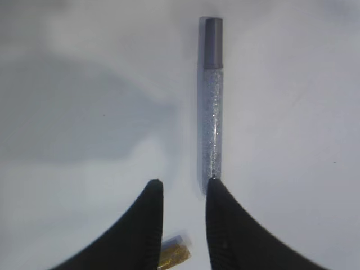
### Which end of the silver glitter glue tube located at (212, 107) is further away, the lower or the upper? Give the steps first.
Ends: upper (213, 18); lower (212, 193)
Axis, lower to upper (right, down, forward): (-0.02, -0.97, -0.23)
Result: The lower end

